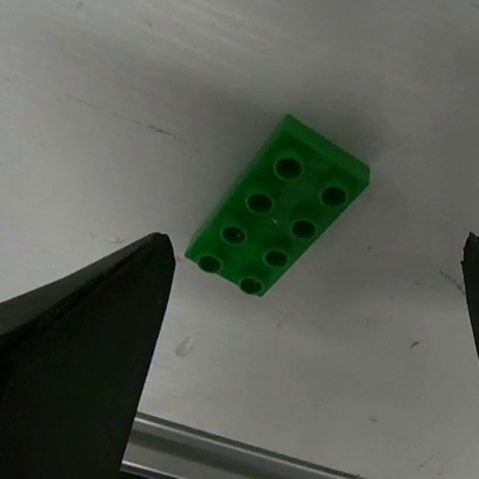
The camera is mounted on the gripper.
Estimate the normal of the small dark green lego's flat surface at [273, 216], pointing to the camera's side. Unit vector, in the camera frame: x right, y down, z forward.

(-0.22, 0.65, -0.73)

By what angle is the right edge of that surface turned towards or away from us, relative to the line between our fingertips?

4° towards.

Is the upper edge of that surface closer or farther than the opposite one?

Closer.

